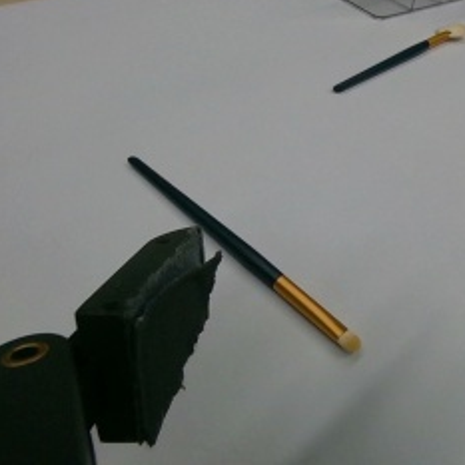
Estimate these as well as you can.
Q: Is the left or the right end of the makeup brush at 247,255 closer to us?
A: The right end
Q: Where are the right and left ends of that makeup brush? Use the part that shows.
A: 357,349 and 130,156
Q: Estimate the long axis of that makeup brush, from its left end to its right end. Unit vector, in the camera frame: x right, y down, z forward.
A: (0.64, 0.54, -0.54)
